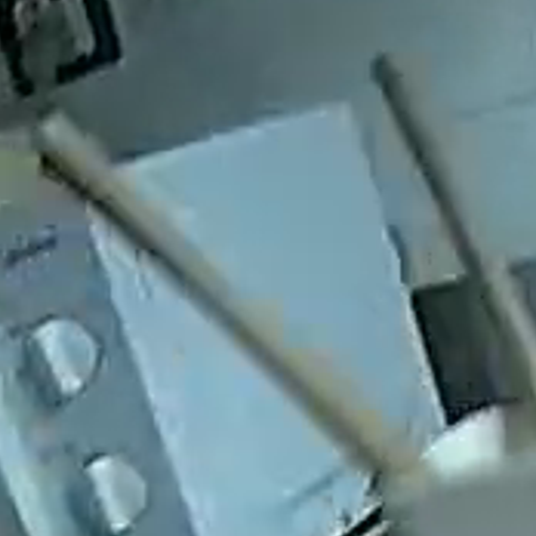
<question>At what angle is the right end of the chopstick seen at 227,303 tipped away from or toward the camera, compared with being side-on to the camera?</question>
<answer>1° away</answer>
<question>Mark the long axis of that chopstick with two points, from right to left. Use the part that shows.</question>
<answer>414,484 and 36,129</answer>
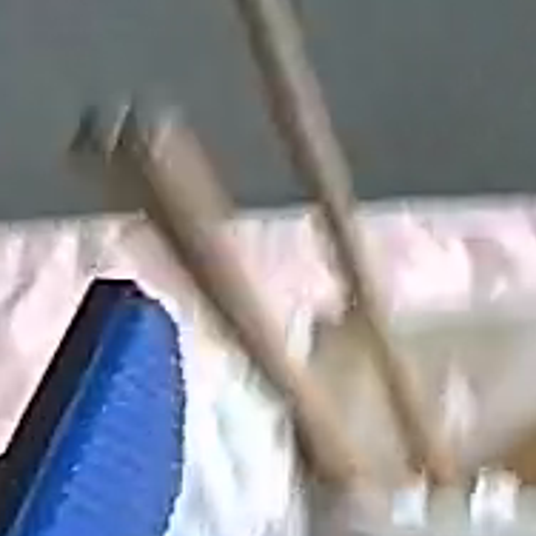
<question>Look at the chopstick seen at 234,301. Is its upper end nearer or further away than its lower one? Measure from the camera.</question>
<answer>nearer</answer>
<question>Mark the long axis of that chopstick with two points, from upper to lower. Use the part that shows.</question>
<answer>112,105 and 361,493</answer>
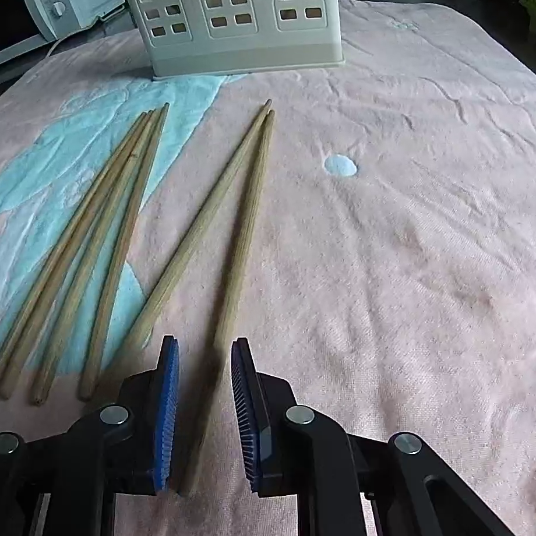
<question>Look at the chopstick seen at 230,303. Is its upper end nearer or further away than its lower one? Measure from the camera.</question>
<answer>further away</answer>
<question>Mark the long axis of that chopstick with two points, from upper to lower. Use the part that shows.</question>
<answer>270,109 and 183,495</answer>
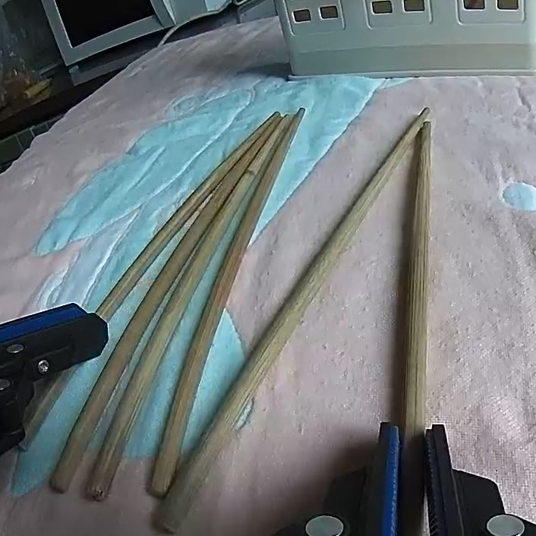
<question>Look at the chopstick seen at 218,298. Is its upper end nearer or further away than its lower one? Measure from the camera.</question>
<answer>further away</answer>
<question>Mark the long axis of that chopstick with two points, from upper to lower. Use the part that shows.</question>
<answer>302,109 and 157,495</answer>
